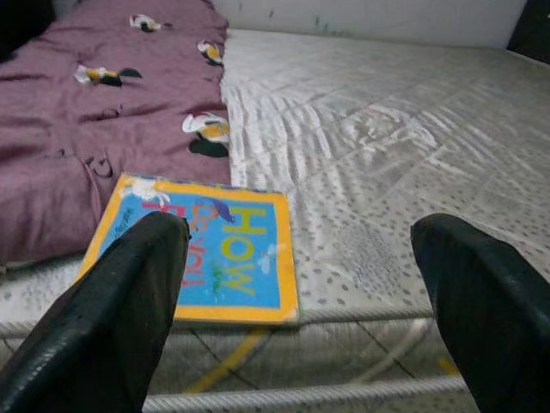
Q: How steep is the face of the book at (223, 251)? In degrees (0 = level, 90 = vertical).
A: 9°.
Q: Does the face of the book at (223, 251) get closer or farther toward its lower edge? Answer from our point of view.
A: Closer.
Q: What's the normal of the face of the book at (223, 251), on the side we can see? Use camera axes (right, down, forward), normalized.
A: x=0.19, y=-0.71, z=-0.68
